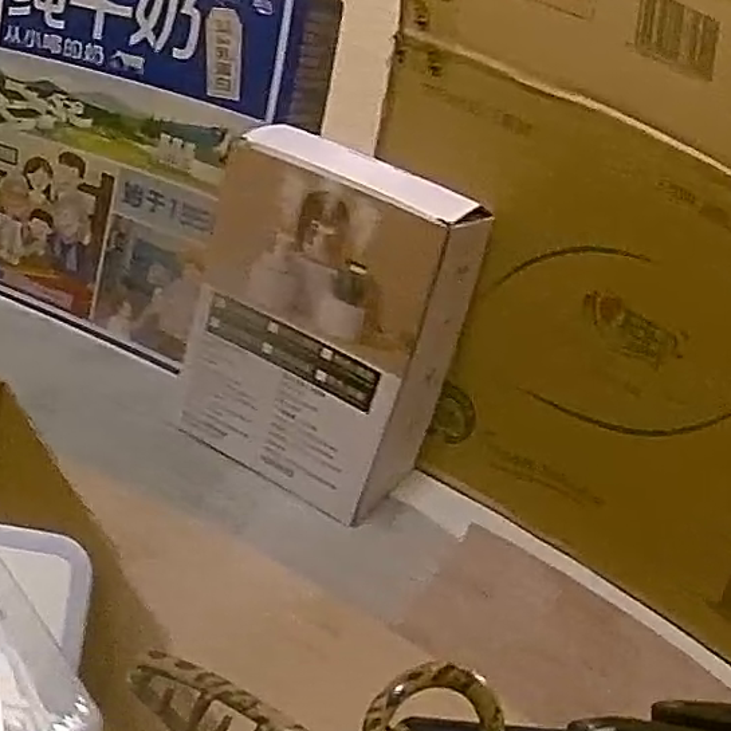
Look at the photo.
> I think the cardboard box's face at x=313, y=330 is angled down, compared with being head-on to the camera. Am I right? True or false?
true
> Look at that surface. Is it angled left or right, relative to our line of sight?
left
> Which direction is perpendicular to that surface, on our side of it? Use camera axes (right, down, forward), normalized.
[-0.31, 0.19, -0.93]
